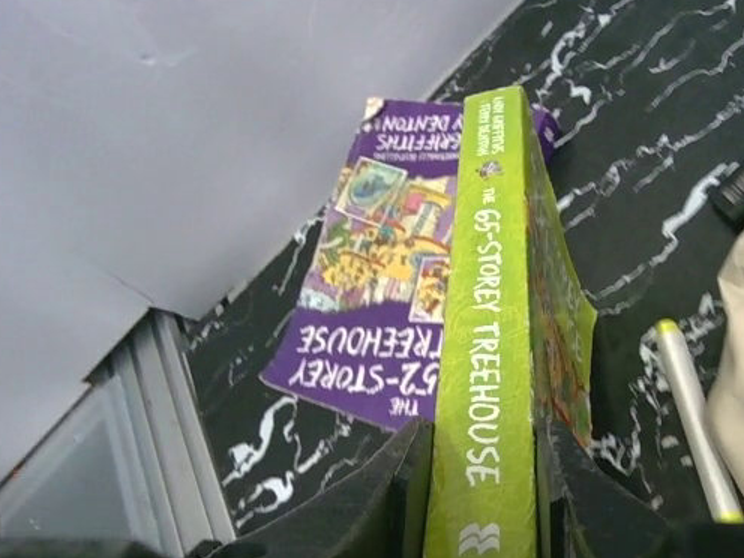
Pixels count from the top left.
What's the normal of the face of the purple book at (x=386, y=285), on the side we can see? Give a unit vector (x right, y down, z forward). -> x=-0.61, y=-0.35, z=-0.71
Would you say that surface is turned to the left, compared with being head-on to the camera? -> yep
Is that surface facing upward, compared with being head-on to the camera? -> yep
